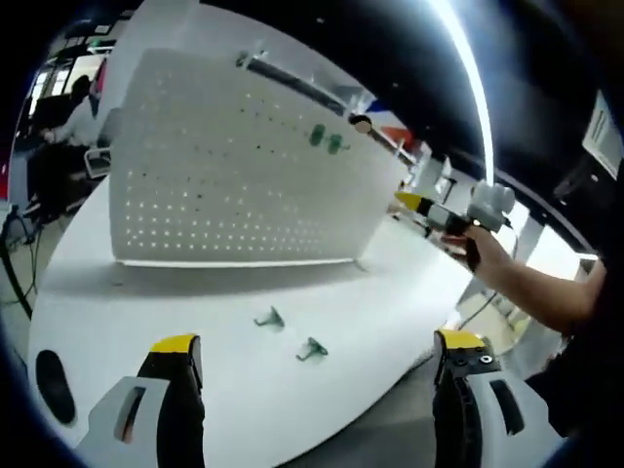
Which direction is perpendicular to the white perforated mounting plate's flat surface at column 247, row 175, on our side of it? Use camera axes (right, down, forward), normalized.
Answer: [0.54, 0.53, -0.65]
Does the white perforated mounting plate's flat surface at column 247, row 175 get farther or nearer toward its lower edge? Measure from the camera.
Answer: farther
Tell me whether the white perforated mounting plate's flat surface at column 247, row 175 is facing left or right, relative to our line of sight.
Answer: right
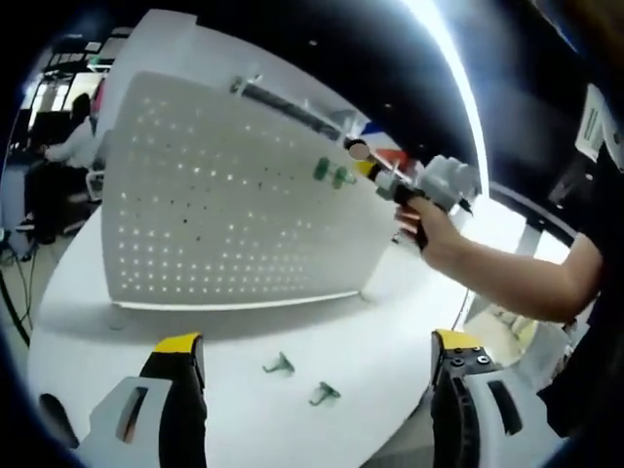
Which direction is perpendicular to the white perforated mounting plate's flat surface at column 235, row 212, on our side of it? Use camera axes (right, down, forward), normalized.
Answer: [0.56, 0.44, -0.70]
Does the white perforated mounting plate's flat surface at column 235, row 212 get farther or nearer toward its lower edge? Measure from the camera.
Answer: farther
